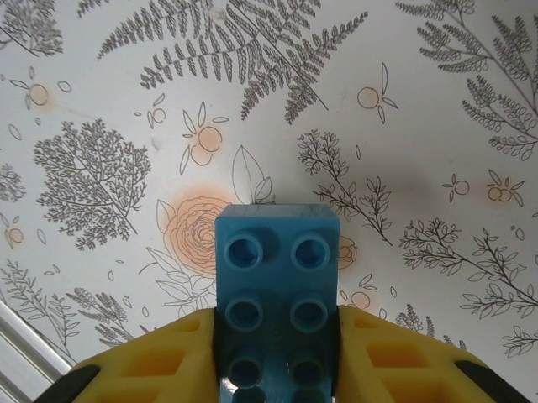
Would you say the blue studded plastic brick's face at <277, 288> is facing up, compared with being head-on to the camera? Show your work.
Normal (right, down, forward): x=-0.03, y=0.08, z=-1.00
Result: no
